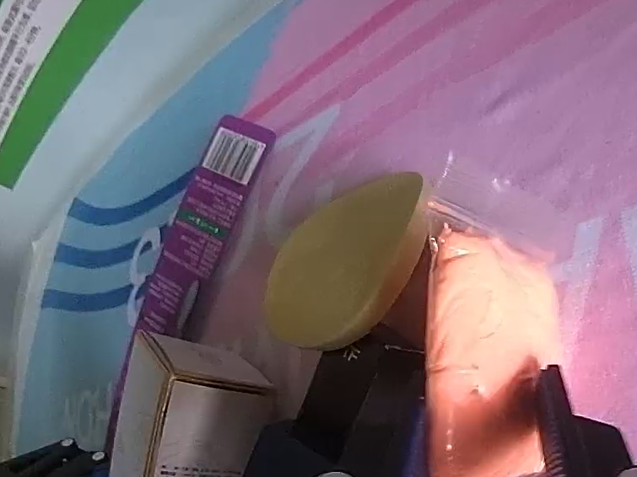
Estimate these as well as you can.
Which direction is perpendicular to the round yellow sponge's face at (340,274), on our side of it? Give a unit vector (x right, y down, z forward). (-0.73, -0.45, -0.51)
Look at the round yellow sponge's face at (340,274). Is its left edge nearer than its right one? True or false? false
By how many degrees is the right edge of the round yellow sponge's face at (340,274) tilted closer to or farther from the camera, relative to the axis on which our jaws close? closer to the camera by 32 degrees
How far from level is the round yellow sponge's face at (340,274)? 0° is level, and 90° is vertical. 10 degrees
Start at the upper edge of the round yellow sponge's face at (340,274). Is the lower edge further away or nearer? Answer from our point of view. nearer
